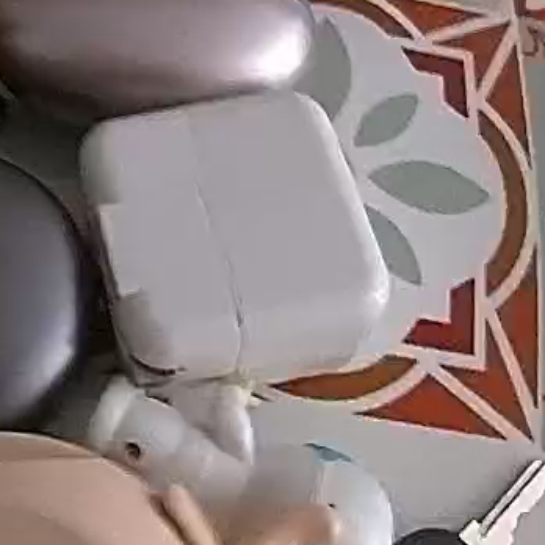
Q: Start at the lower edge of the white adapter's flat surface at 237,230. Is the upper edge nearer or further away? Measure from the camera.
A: Further away
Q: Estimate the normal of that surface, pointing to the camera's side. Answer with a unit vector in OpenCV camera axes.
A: x=0.16, y=-0.43, z=-0.89
